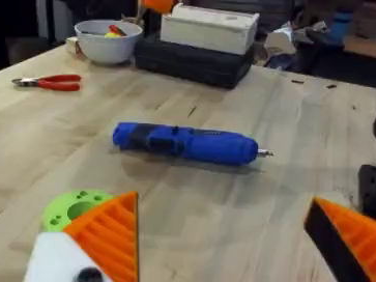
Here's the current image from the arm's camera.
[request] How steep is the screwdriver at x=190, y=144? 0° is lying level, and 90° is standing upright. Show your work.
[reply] Ends: right x=272, y=154; left x=113, y=134
Axis, left to right (right, down, forward): (0.99, 0.13, -0.08)
Up: (0.12, -0.87, -0.48)
Result: 2 deg
